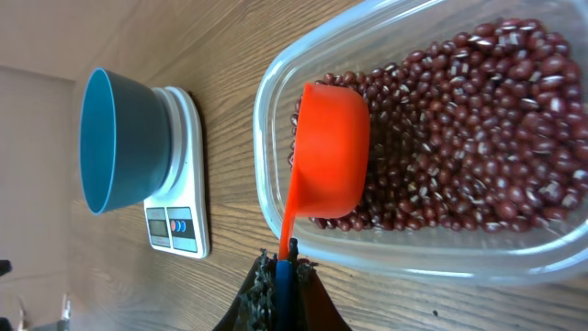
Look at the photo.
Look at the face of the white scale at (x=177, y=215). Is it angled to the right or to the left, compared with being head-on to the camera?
Left
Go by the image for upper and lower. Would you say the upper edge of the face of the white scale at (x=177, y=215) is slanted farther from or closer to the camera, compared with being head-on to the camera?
Closer
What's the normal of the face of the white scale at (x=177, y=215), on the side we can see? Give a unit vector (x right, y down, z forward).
(-0.67, 0.08, -0.74)
